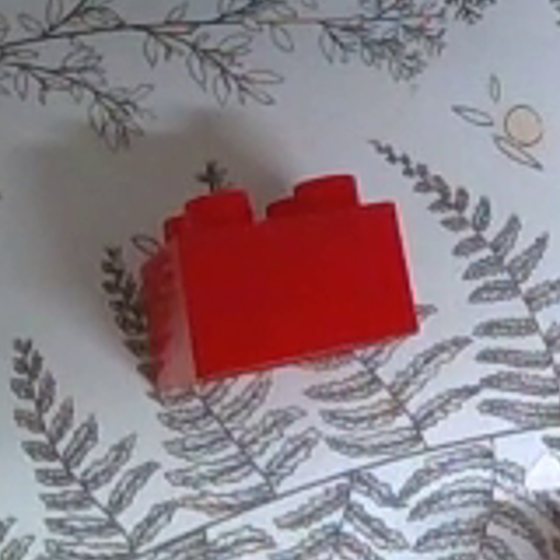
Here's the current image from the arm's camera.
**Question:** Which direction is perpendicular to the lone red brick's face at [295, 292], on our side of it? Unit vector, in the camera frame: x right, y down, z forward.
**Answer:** [0.21, -0.13, -0.97]

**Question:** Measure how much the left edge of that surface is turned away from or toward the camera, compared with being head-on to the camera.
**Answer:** 13° toward the camera.

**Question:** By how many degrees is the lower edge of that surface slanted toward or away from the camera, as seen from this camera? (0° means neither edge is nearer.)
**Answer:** 7° toward the camera.

